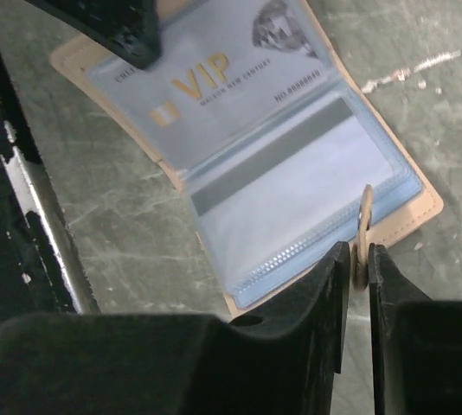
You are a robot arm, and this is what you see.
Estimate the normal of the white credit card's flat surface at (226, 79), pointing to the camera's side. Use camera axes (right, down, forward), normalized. x=-0.09, y=0.44, z=-0.89
